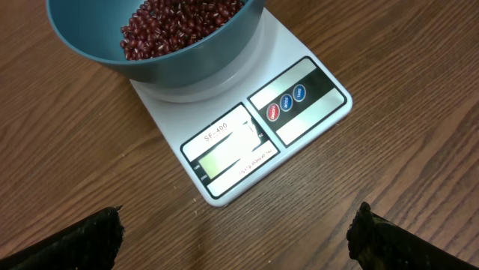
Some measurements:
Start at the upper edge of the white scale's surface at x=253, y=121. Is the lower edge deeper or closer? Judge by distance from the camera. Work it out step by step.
Normal (right, down, forward): [-0.10, -0.23, -0.97]
Result: closer
